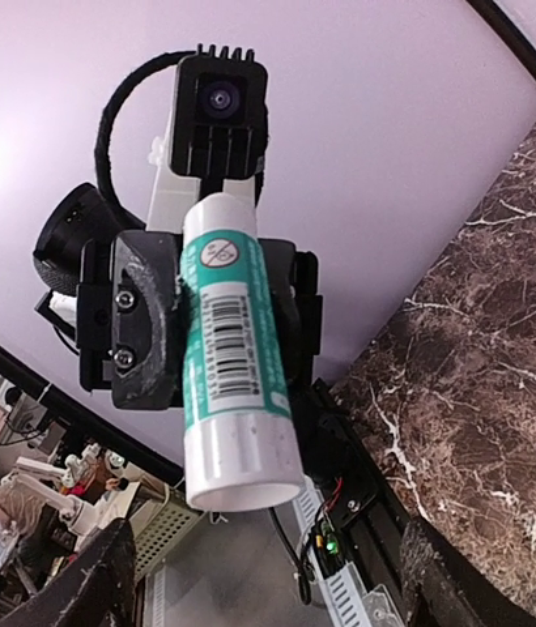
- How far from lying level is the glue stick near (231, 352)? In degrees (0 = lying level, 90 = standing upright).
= 24°
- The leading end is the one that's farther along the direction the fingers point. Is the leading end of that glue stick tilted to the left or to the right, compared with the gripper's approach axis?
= To the left
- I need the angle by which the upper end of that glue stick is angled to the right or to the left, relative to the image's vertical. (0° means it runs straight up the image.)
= 6° to the left
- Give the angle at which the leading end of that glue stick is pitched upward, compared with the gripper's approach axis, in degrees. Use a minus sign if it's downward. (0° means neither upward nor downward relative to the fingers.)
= 29
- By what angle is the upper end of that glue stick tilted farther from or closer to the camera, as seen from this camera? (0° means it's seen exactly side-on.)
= 36° farther from the camera
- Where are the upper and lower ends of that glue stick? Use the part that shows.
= (216, 193) and (249, 510)
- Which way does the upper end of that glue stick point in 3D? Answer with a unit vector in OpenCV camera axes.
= (-0.13, -0.80, 0.58)
